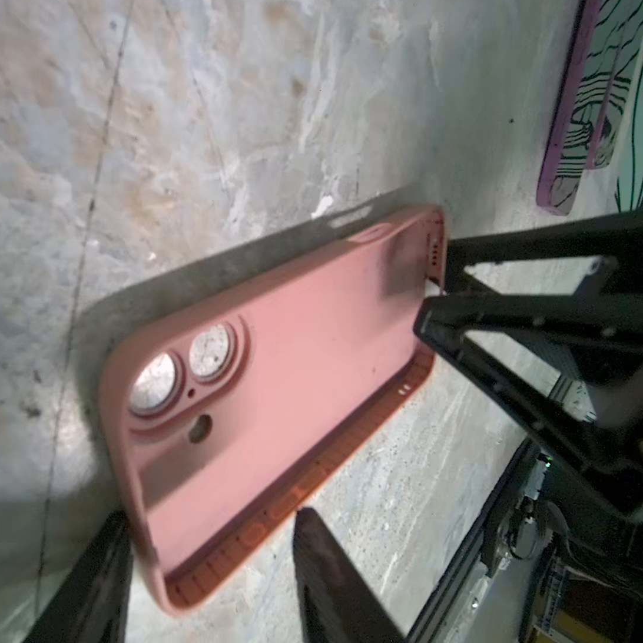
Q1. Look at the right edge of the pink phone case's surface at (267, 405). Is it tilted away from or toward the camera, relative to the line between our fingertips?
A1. Away.

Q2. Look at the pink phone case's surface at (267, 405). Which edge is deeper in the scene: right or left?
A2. Right.

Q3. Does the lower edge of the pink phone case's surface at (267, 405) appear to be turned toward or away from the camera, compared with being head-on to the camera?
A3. Away.

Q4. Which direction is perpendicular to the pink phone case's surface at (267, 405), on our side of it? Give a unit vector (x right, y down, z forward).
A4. [0.79, 0.25, -0.56]

